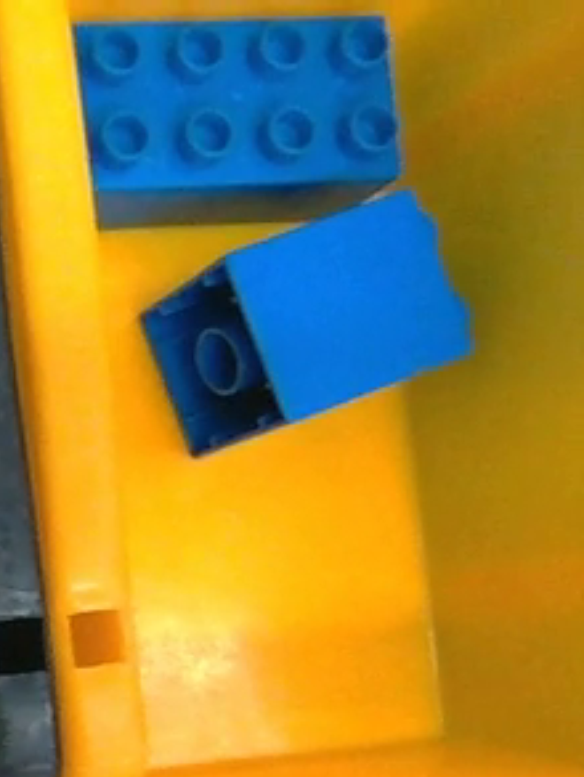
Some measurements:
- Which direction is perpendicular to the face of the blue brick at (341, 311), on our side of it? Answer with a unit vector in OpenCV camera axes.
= [0.53, -0.22, -0.82]
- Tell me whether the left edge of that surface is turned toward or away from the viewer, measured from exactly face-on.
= toward
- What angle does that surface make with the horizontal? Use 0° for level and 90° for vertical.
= 1°
